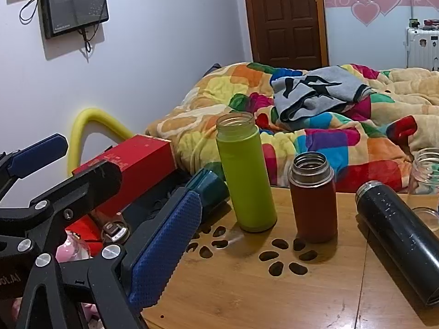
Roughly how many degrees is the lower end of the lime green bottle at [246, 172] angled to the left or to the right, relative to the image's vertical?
12° right
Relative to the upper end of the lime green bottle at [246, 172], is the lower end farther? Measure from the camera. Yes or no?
yes
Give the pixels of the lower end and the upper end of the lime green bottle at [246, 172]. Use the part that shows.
[260, 231] and [235, 111]
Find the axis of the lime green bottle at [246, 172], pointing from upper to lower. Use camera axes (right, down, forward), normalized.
[0.20, 0.87, 0.45]
